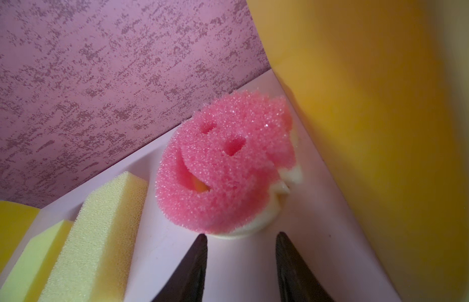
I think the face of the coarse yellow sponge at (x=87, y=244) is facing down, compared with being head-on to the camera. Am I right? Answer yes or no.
no
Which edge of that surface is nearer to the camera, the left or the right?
right
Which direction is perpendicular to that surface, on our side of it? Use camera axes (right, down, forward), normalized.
[-0.48, -0.54, -0.69]
